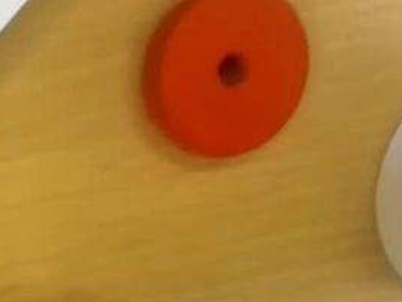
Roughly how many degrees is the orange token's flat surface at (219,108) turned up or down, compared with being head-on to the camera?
3° down
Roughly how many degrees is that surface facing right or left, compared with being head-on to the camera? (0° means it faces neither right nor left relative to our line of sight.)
20° right
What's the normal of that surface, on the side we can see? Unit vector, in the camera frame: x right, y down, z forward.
x=0.34, y=0.09, z=-0.94
